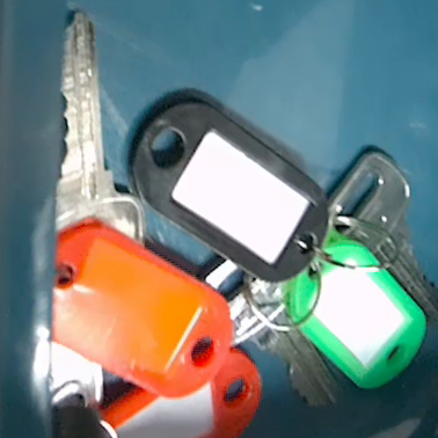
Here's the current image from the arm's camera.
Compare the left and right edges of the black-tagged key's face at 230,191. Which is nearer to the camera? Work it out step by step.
Normal (right, down, forward): (0.54, 0.36, -0.76)
Result: left

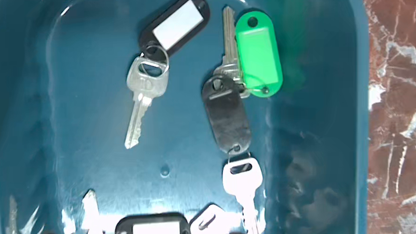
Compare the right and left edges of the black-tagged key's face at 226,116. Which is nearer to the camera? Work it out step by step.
Normal (right, down, forward): (0.14, 0.26, -0.96)
Result: left

